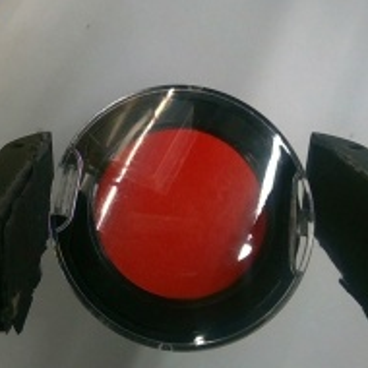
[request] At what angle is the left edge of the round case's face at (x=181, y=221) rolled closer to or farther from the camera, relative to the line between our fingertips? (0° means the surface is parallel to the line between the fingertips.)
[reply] closer by 1°
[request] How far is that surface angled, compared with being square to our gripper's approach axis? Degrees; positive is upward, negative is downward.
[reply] 34
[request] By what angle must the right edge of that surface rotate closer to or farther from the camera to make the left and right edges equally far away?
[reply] turn it closer to the camera by 6°
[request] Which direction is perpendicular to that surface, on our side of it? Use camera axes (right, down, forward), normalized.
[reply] x=0.11, y=-0.18, z=-0.98
